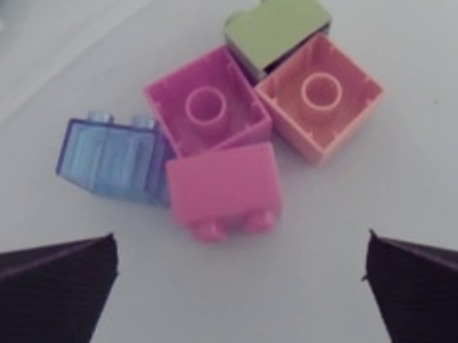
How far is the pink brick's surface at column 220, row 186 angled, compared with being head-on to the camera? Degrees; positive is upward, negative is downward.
8

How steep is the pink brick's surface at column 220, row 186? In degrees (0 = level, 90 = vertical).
3°

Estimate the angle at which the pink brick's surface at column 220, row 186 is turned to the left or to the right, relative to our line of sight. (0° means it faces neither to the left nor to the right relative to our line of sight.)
6° left

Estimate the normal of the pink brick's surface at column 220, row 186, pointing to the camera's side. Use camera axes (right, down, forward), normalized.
(-0.08, -0.18, -0.98)

